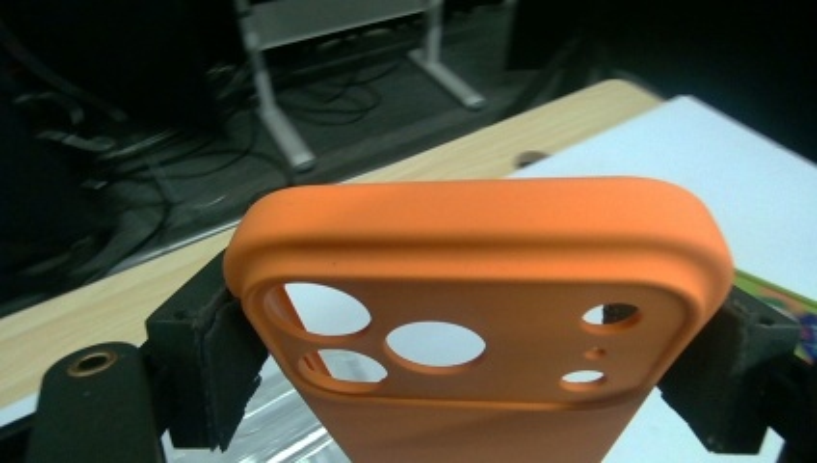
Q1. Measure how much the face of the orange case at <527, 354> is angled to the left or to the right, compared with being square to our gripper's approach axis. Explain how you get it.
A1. Normal (right, down, forward): [-0.10, 0.69, -0.72]
Fingers: [0.00, -0.30, 0.95]
Result: left by 7°

